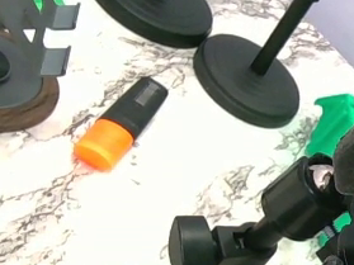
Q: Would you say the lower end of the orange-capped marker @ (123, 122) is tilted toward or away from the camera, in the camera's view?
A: toward
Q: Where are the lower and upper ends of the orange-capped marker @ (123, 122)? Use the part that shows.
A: (87, 164) and (157, 82)
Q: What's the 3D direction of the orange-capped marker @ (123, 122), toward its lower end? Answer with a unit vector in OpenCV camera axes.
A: (-0.35, 0.55, -0.76)
